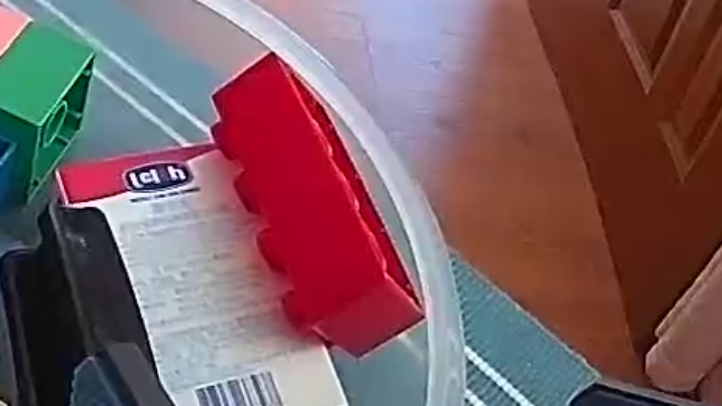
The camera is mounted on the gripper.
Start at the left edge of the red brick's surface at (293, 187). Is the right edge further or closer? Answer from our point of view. Closer
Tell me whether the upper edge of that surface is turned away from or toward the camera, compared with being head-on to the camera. Away
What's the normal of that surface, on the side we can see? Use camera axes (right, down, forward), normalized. (-0.49, -0.17, -0.85)
